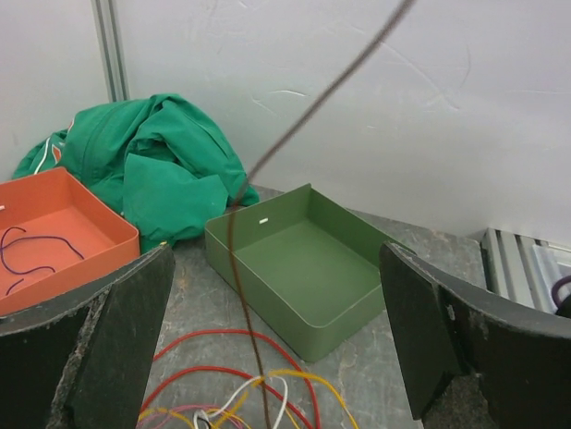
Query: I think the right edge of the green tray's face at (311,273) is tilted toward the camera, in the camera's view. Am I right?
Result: no
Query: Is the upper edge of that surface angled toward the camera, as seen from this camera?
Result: no
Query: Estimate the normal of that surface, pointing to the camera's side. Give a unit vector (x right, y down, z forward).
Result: (0.08, -0.82, -0.56)
